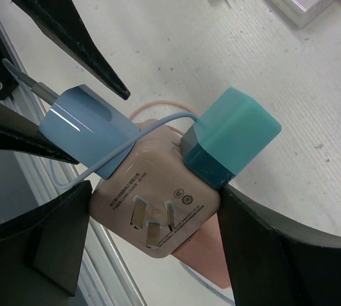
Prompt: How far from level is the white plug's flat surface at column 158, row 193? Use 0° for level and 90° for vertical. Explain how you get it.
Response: Normal (right, down, forward): (0.02, 0.33, -0.94)
Up: (-0.34, 0.07, -0.94)
Result: 25°.

